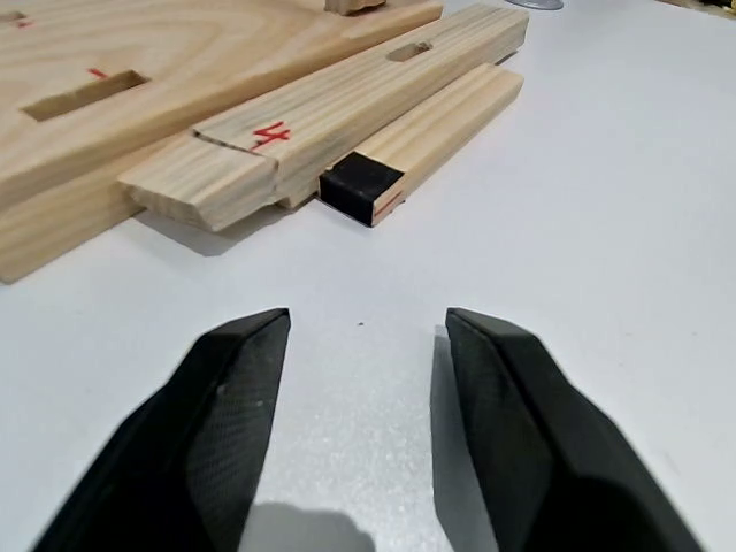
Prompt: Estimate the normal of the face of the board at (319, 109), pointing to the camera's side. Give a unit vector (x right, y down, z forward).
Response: x=0.04, y=-0.64, z=-0.76

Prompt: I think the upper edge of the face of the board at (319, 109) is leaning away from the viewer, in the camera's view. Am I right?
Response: yes

